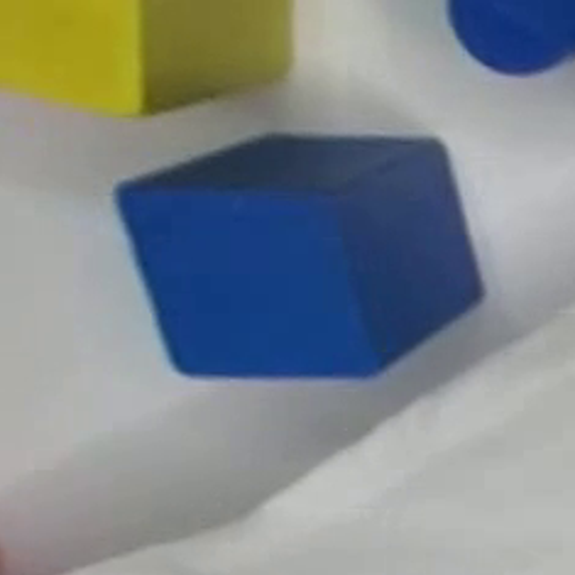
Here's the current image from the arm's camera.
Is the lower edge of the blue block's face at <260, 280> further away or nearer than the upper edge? further away
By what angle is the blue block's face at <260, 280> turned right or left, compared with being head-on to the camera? left by 19 degrees
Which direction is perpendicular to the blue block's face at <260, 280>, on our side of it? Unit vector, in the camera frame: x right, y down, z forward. x=-0.30, y=0.26, z=-0.92
